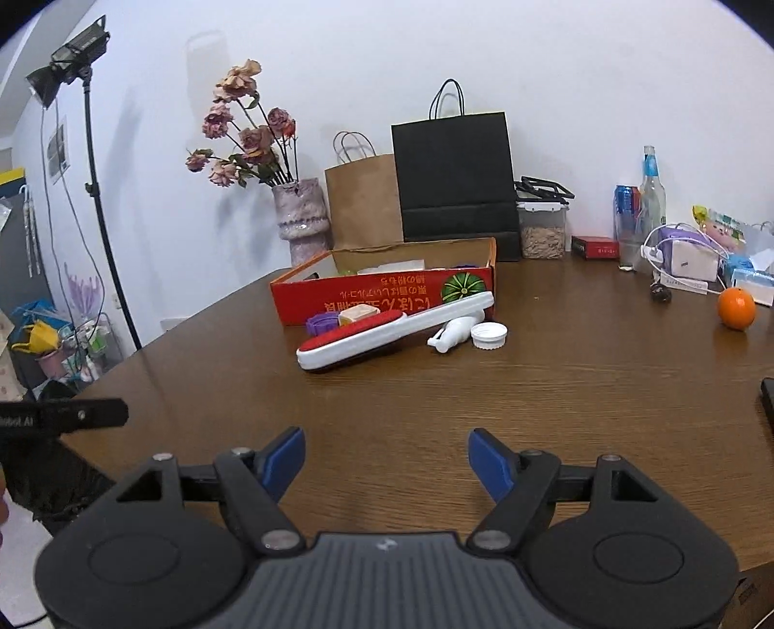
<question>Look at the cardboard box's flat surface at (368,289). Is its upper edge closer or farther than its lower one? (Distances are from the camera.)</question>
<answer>Closer.</answer>
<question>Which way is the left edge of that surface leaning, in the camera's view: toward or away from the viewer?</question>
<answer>Away.</answer>
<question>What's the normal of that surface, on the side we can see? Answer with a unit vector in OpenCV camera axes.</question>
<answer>[-0.27, 0.42, -0.87]</answer>
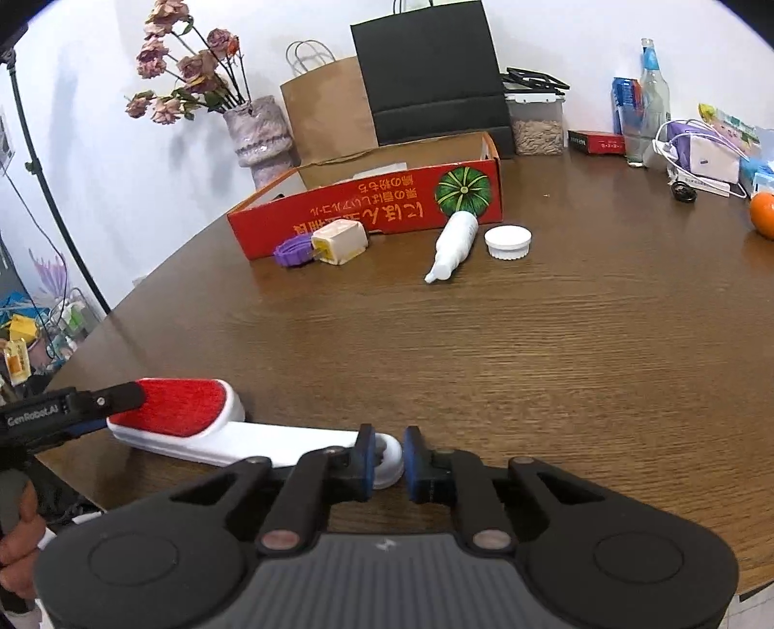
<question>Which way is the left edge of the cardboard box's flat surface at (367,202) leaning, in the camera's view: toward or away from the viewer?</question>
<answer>Away.</answer>
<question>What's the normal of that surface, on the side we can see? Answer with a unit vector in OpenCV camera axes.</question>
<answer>[-0.18, 0.62, -0.76]</answer>
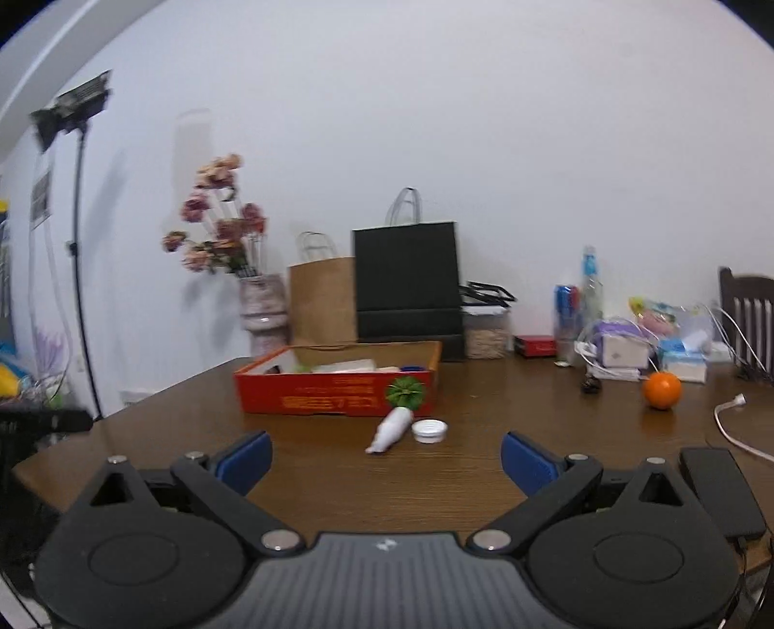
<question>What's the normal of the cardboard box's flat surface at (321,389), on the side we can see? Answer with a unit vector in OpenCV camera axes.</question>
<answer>[-0.16, 0.17, -0.97]</answer>
